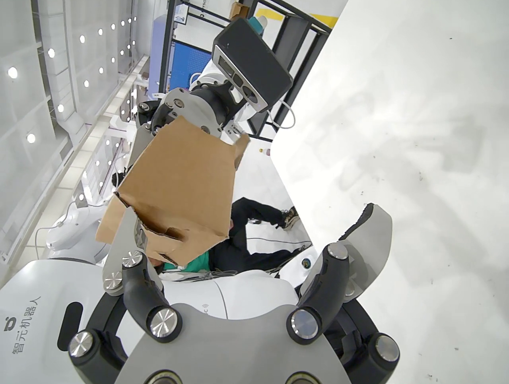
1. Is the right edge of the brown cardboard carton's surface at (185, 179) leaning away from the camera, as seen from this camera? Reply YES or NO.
YES
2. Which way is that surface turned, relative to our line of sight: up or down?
Up.
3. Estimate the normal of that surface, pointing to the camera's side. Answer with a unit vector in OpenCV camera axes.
(0.50, -0.55, -0.67)
